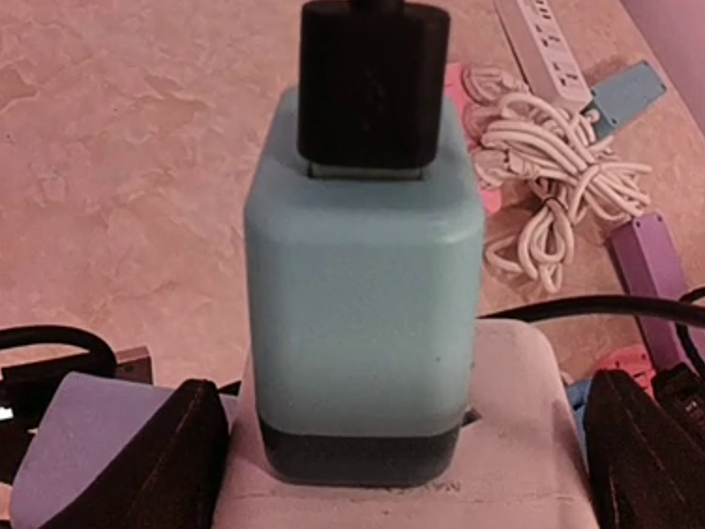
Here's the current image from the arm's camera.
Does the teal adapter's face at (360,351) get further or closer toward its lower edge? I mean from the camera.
further
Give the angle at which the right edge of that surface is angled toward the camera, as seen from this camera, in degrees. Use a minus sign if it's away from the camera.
1
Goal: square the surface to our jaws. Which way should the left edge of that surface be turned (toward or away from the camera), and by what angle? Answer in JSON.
{"turn": "away", "degrees": 2}
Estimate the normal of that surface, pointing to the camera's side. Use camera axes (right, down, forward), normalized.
[-0.02, 0.53, -0.85]
